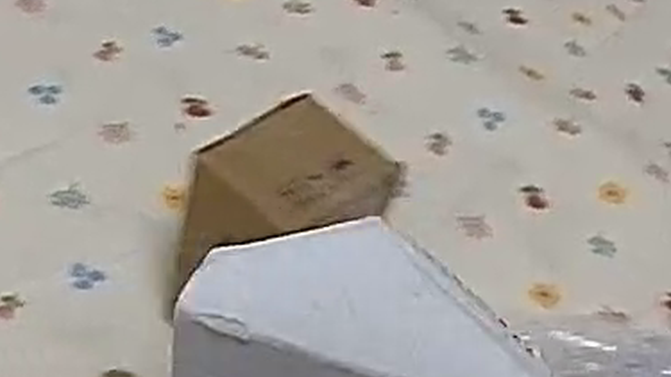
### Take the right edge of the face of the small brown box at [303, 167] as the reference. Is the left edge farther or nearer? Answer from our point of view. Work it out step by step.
Normal (right, down, forward): x=0.23, y=-0.69, z=-0.69
Result: Nearer.

